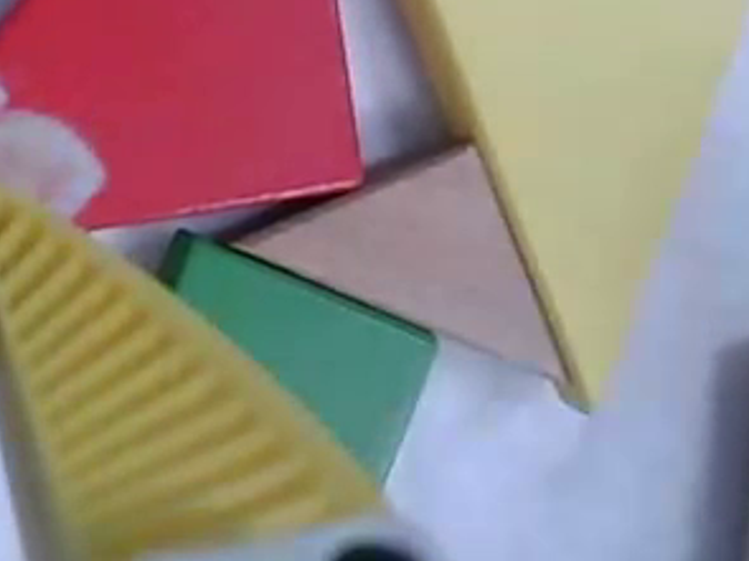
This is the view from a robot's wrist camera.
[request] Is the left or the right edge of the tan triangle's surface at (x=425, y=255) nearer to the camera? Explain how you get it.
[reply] Normal (right, down, forward): [0.38, 0.24, -0.89]
Result: left
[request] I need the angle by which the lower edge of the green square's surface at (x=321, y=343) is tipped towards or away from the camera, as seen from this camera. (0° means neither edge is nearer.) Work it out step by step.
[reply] Normal (right, down, forward): [0.35, 0.21, -0.91]
Result: away by 16°
